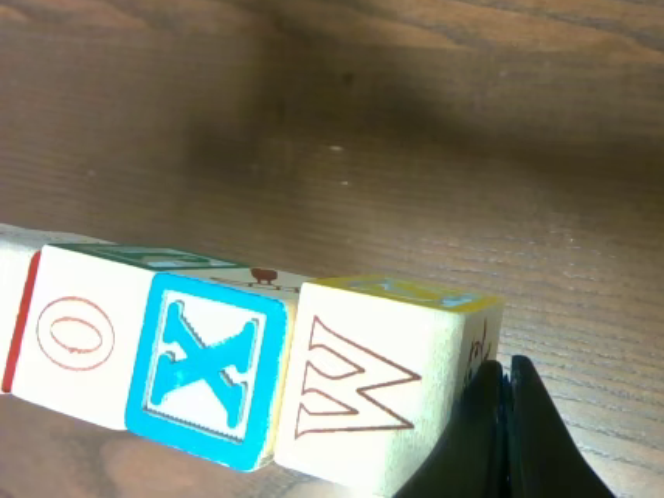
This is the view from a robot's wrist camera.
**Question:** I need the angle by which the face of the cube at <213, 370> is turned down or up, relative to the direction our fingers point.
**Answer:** up by 30°

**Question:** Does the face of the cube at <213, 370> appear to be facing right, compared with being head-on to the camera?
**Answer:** no

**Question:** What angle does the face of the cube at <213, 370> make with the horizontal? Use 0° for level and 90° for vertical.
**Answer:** 2°

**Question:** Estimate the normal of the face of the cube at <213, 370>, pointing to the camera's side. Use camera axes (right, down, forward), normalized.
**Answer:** [-0.49, -0.03, -0.87]

